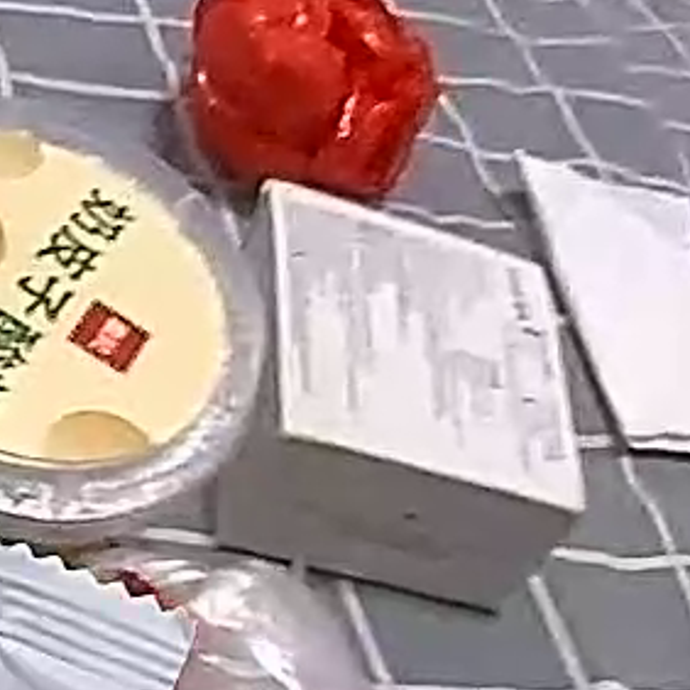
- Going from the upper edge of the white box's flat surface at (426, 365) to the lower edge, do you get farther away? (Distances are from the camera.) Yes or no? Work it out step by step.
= Normal (right, down, forward): (0.38, -0.63, -0.68)
Result: no
